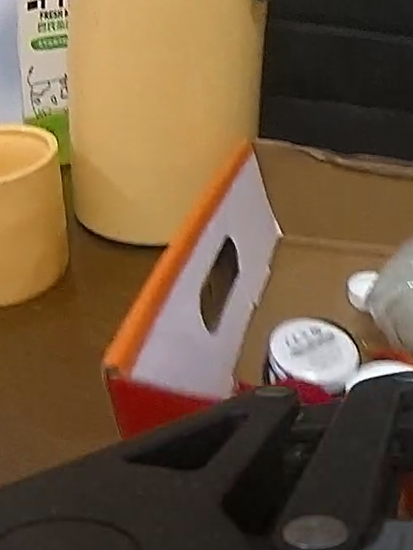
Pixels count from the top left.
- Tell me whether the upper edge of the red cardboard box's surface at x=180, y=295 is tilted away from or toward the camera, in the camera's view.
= Away
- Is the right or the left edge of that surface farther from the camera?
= Right
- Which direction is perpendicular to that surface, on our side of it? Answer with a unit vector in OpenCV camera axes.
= (0.91, -0.13, -0.39)
